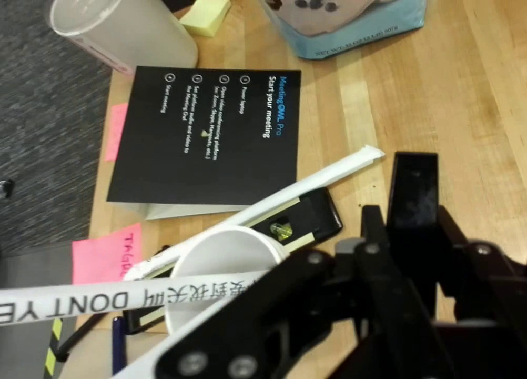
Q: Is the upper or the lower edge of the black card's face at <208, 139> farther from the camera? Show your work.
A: Normal (right, down, forward): x=-0.13, y=-0.38, z=-0.91
Result: upper
